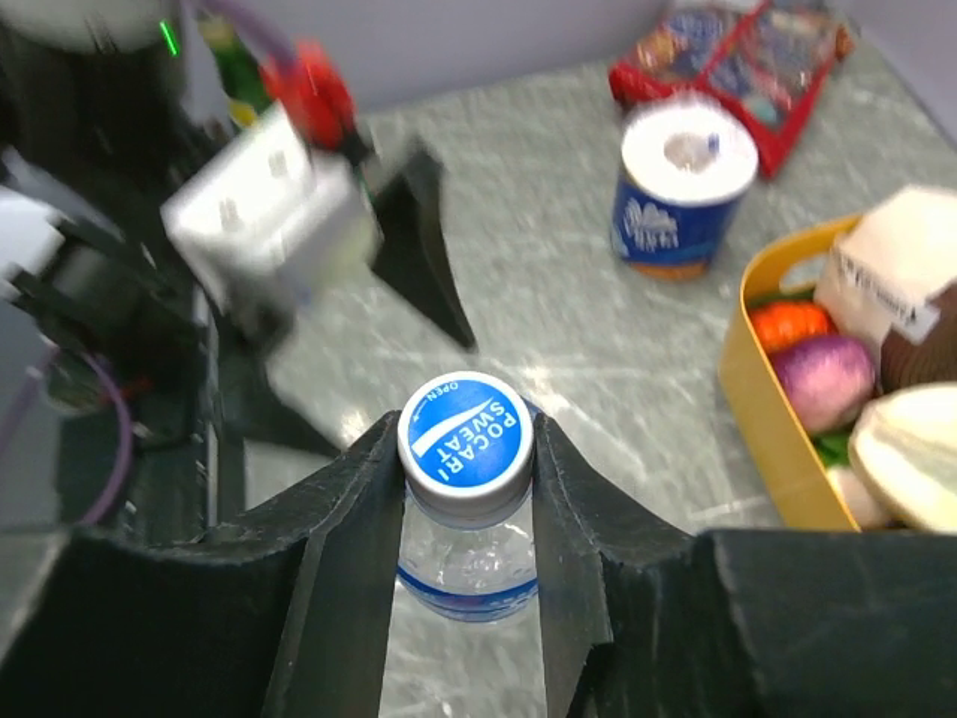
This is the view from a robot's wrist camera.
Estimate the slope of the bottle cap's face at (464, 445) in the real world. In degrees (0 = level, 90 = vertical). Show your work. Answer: Normal (right, down, forward): [-0.05, -0.49, -0.87]
Up: [-0.10, -0.45, -0.89]
Result: 4 deg
